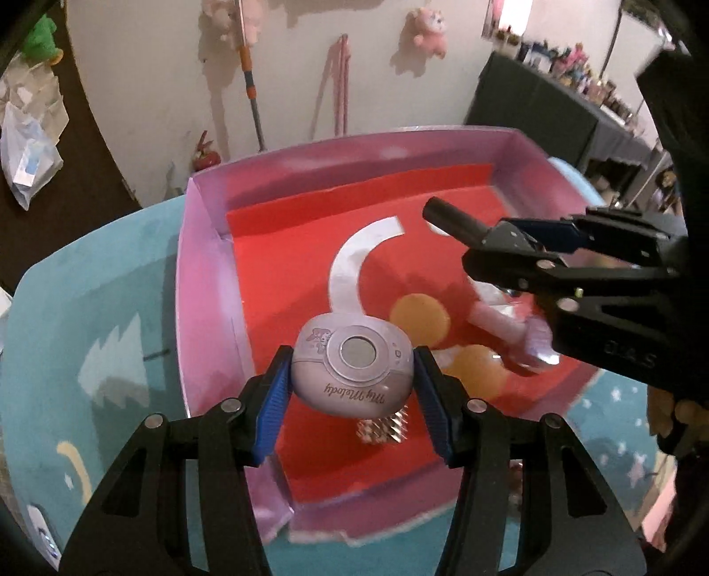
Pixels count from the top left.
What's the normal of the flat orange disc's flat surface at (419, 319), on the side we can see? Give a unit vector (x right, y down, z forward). [0.08, -0.44, -0.90]
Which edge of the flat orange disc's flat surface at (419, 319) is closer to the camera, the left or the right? Left
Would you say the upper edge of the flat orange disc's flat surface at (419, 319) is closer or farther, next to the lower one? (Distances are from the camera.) Farther
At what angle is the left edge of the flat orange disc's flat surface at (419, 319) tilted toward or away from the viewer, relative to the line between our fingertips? Toward by 3 degrees
